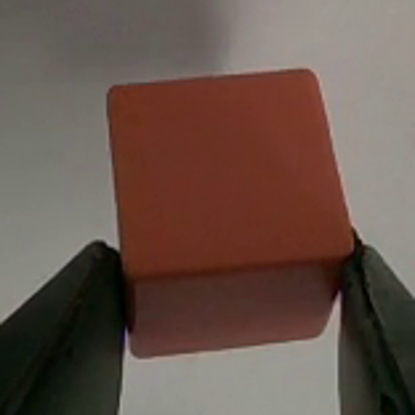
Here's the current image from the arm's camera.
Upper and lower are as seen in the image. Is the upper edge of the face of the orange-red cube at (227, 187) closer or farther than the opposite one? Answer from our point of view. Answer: Farther.
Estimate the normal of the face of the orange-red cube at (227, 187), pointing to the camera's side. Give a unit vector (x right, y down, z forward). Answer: [0.03, -0.45, -0.89]
